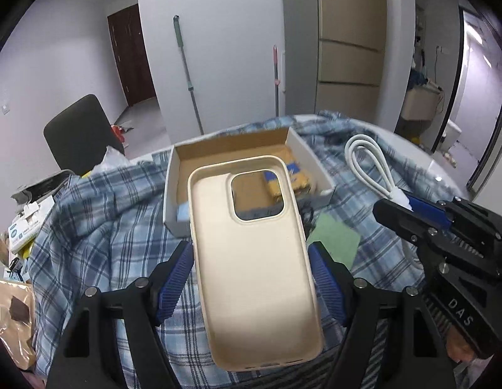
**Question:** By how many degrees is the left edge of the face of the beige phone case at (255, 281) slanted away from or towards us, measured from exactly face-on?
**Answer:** 1 deg away.

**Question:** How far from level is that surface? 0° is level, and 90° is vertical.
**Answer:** 18 deg.

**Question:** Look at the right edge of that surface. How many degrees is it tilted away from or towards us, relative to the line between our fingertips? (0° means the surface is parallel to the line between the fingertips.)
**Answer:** 3 deg towards.

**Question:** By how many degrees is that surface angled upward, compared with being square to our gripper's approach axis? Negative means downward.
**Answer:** 41

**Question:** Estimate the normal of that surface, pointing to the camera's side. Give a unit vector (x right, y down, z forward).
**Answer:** (-0.03, -0.42, -0.91)

